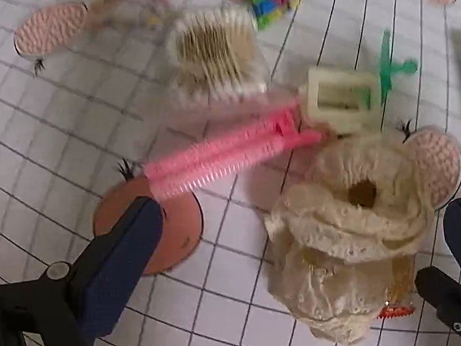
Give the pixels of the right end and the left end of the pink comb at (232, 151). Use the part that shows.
(315, 116) and (149, 185)
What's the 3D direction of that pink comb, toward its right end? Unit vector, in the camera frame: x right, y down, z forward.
[0.91, -0.40, 0.10]
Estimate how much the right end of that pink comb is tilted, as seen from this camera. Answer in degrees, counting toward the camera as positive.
-8
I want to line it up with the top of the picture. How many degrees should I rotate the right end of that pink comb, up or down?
Turn it down by 23 deg
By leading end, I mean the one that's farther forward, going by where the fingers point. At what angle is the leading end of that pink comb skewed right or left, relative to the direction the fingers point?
Right by 64 deg
